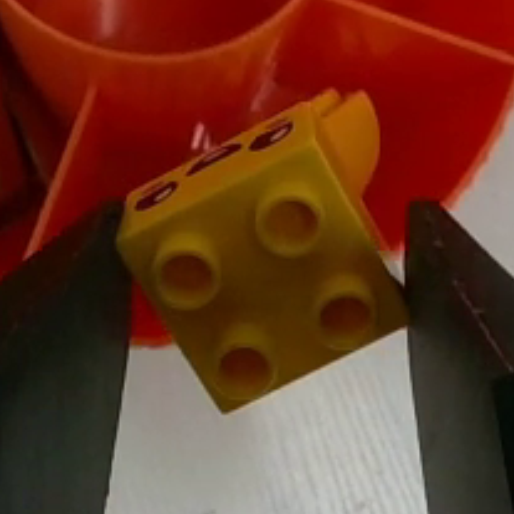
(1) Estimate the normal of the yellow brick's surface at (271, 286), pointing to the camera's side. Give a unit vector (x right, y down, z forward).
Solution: x=-0.02, y=0.36, z=-0.93
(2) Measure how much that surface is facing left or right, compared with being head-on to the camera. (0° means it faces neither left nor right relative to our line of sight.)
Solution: 0 degrees.
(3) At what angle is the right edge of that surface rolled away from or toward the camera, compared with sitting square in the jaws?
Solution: 2 degrees away from the camera.
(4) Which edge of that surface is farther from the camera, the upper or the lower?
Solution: The lower edge.
